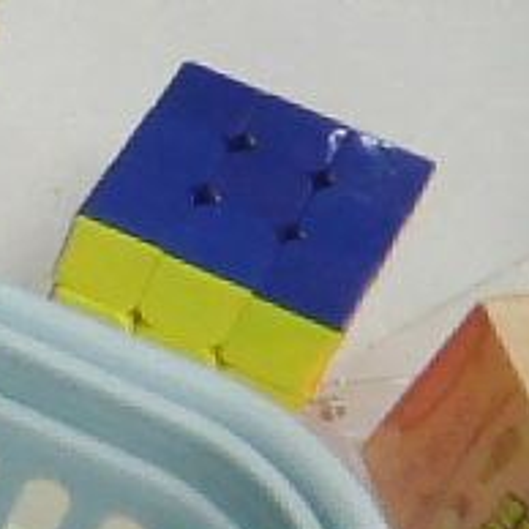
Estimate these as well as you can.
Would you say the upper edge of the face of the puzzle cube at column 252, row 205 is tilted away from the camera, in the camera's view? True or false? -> true
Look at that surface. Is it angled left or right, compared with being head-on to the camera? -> right
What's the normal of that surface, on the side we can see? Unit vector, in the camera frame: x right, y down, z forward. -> x=0.38, y=-0.64, z=-0.67
